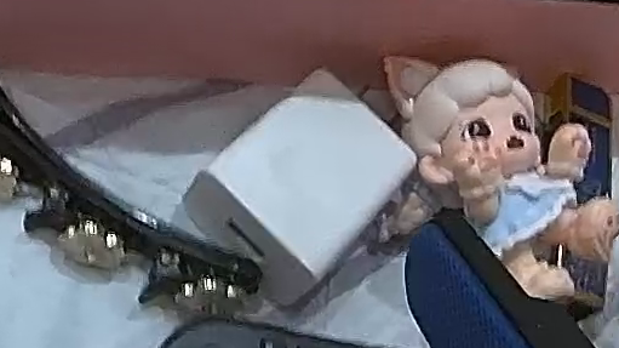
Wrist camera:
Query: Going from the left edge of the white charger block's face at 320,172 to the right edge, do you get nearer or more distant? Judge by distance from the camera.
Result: More distant.
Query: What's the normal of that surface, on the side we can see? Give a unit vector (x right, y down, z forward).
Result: (0.36, -0.44, -0.82)
